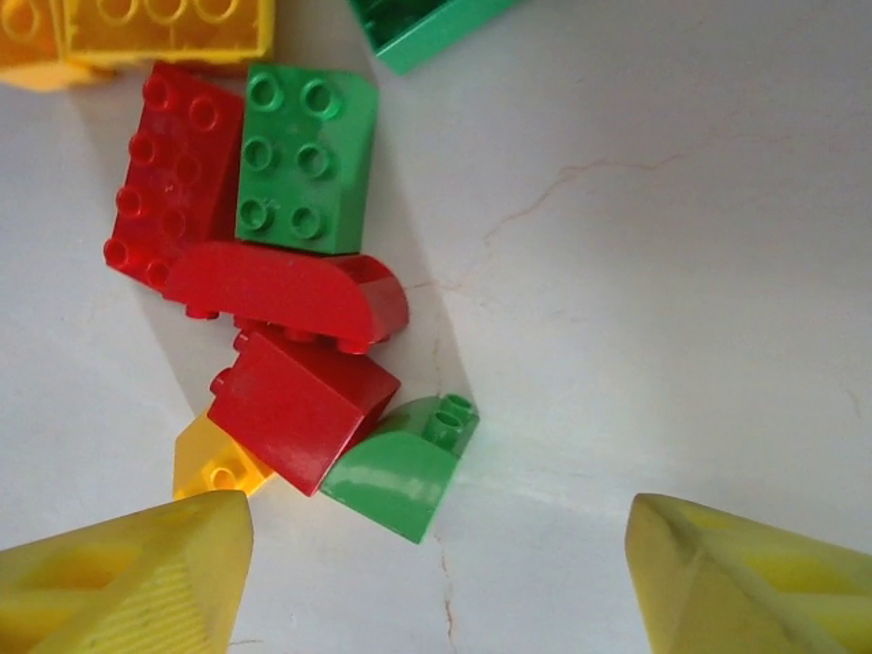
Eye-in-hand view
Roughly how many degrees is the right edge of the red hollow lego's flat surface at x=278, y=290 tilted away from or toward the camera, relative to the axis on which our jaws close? Toward by 14 deg.
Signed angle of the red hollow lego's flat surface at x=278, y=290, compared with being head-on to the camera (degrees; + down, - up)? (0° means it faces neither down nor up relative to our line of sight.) 7
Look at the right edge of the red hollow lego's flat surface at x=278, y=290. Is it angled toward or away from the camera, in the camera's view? Toward.
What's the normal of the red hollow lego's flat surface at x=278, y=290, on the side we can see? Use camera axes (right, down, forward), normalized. (-0.24, 0.17, -0.96)
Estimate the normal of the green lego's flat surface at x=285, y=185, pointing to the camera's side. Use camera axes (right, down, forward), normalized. (-0.25, 0.18, -0.95)
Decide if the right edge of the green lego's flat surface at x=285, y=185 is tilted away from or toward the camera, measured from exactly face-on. Toward.
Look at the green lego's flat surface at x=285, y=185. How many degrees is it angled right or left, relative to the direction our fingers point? Left by 15 deg.
